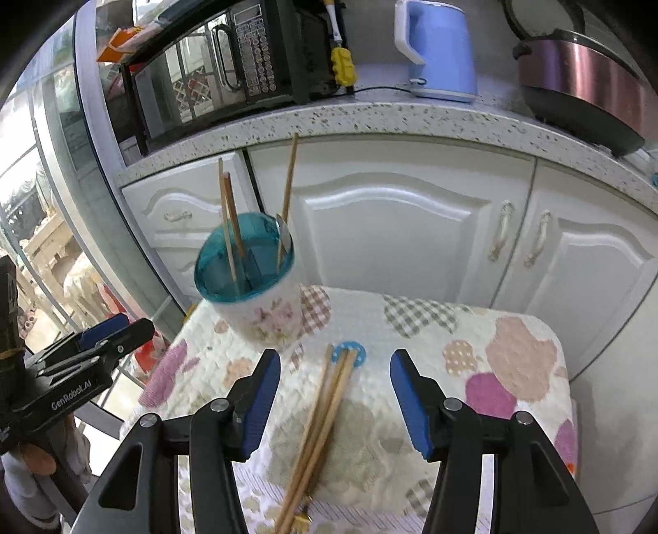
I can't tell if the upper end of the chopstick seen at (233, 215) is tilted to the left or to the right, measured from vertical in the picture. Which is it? To the left
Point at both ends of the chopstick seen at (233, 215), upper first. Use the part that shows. (225, 172) and (243, 259)
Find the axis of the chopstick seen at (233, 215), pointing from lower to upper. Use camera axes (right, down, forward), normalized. [-0.15, -0.95, -0.26]
